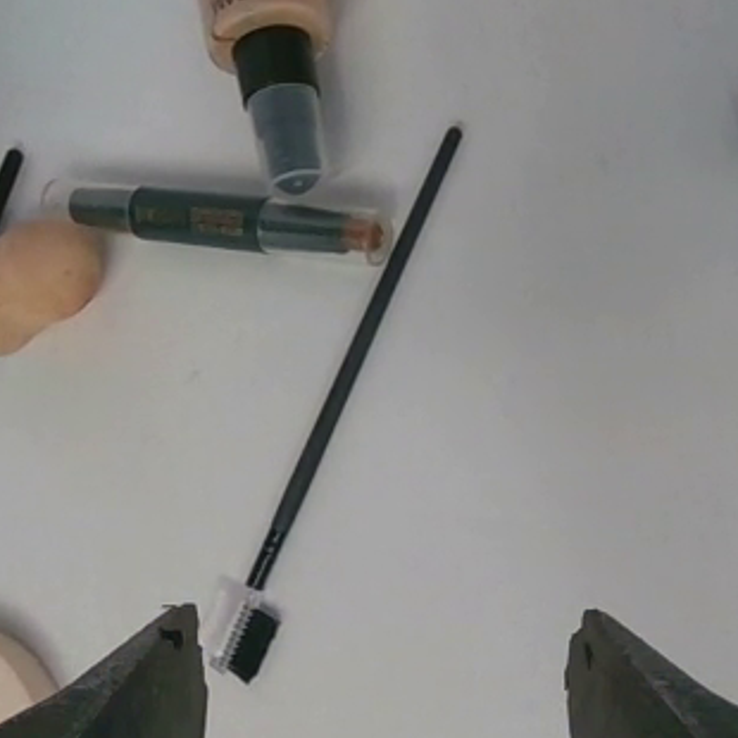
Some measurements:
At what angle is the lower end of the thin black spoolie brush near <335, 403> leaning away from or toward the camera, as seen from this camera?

Away by 7°.

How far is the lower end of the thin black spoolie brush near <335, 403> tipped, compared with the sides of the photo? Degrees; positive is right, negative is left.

-24

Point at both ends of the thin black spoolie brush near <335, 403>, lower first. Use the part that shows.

<217, 670> and <458, 126>

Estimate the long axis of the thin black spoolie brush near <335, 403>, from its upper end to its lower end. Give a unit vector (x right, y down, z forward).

x=-0.41, y=0.91, z=0.07

